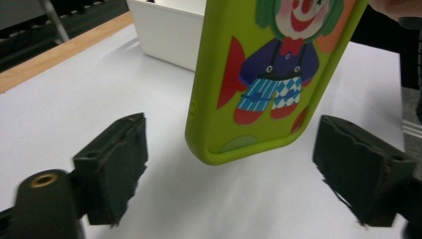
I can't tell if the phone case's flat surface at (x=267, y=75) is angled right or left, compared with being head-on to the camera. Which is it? Right.
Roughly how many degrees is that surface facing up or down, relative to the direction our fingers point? Down by 19 deg.
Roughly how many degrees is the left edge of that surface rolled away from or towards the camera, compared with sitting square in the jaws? Towards by 30 deg.
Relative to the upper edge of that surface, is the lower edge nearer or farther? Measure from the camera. Farther.
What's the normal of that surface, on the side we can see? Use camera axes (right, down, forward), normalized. x=0.50, y=0.52, z=-0.69
